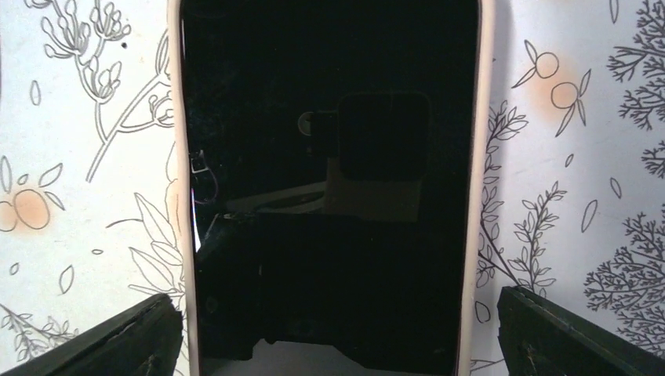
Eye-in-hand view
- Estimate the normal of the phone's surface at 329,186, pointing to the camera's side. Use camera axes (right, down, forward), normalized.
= (-0.10, 0.16, -0.98)
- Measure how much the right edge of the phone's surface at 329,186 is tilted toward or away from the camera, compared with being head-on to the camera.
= 6° toward the camera.
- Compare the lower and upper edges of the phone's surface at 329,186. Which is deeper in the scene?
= The lower edge.
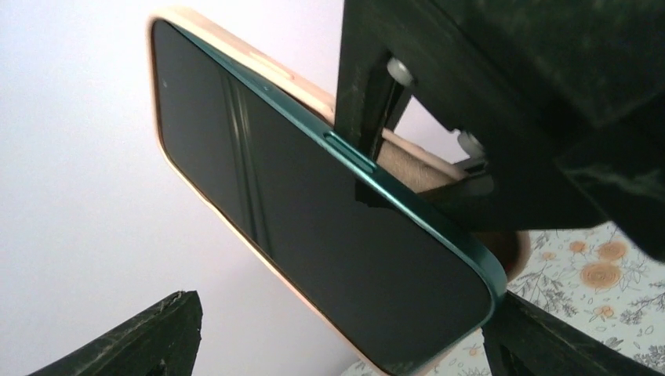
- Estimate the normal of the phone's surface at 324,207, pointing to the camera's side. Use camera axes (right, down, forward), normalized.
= (-0.64, 0.43, -0.64)
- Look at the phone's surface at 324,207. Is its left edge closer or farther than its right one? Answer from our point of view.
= Farther.
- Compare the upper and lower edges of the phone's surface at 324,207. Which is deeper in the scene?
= The lower edge.
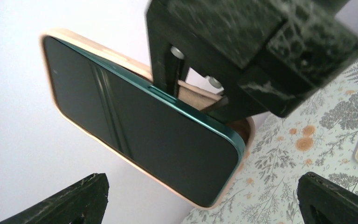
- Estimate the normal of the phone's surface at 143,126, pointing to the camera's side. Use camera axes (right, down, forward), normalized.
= (-0.52, 0.47, -0.71)
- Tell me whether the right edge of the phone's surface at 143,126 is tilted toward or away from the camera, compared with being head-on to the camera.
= Toward the camera.
